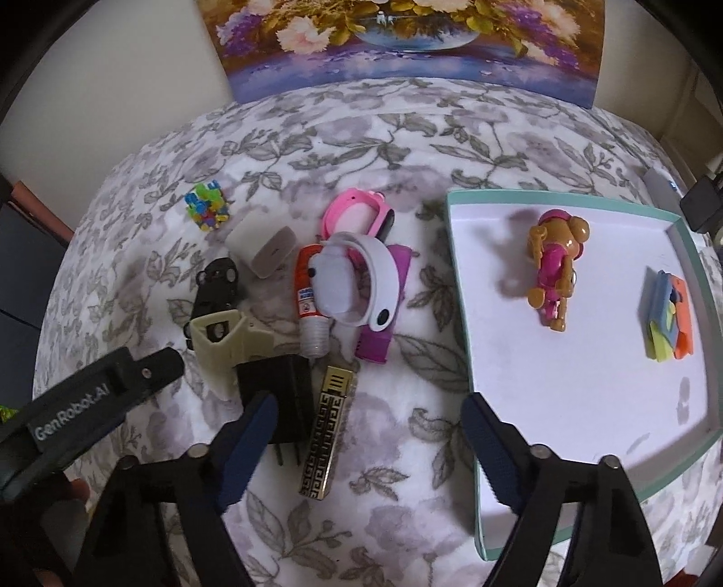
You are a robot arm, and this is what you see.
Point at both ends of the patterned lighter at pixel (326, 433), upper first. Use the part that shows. (340, 368) and (312, 498)
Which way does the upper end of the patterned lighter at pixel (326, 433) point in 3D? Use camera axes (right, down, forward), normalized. x=0.21, y=-0.91, z=0.35
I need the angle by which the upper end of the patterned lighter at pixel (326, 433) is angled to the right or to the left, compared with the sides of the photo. Right by 12°.
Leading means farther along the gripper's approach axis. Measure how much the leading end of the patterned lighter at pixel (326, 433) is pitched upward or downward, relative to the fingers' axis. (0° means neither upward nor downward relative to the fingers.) Up by 59°.
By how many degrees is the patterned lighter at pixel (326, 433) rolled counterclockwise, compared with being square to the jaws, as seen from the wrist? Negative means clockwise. -14
